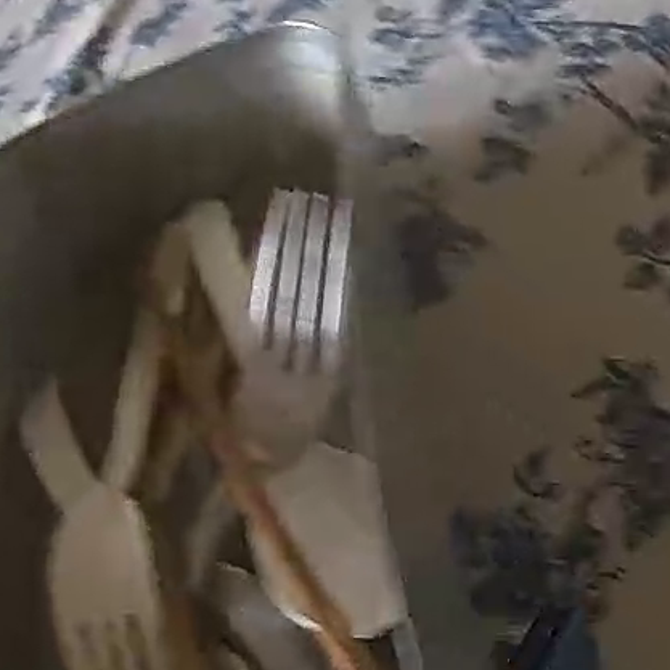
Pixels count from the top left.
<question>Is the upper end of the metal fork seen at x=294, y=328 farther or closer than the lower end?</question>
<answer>farther</answer>
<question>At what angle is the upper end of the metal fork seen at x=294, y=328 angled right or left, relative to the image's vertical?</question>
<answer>right by 7°</answer>
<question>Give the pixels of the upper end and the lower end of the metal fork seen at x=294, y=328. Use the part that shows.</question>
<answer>x=313, y=192 and x=282, y=465</answer>
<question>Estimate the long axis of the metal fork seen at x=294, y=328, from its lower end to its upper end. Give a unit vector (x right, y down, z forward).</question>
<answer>[0.11, -0.98, 0.14]</answer>
